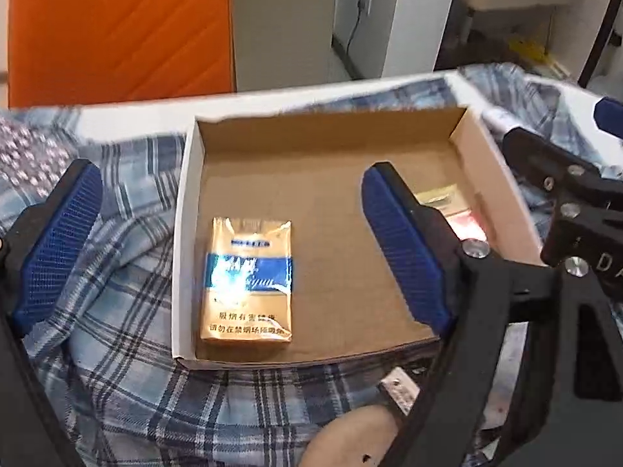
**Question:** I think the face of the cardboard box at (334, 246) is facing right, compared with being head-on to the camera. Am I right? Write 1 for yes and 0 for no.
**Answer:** 1

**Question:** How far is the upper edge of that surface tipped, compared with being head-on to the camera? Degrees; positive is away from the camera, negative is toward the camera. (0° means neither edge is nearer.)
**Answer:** 27

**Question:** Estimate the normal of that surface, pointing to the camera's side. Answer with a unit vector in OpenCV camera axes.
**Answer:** (0.14, -0.47, -0.87)

